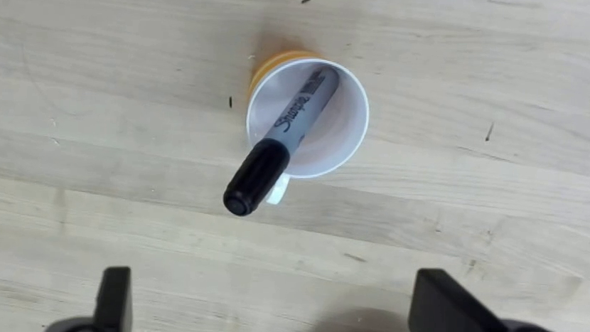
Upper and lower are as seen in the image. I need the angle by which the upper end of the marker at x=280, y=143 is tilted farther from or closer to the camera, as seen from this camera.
46° farther from the camera.
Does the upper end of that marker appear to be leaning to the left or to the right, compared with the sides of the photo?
To the right.
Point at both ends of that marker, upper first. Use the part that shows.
x=332, y=68 and x=232, y=213
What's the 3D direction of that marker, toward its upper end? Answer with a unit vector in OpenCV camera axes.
[0.38, -0.61, 0.69]
